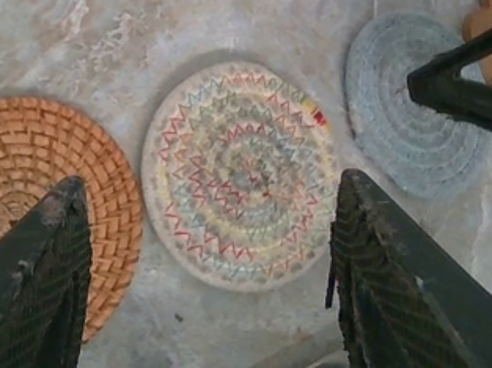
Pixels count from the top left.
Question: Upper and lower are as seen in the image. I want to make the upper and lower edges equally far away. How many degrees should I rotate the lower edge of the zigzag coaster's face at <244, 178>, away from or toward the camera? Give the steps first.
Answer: Normal (right, down, forward): x=0.45, y=-0.04, z=-0.89
Result: Turn it 3 deg away from the camera

